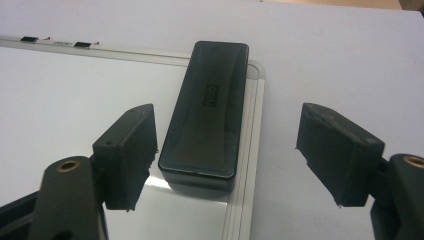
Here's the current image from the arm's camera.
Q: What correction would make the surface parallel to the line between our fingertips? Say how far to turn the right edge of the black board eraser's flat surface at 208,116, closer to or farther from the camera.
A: turn it farther from the camera by 2 deg
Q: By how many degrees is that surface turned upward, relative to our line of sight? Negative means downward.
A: 34
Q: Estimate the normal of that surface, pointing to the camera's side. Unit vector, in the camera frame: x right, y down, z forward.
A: [-0.03, -0.54, -0.84]
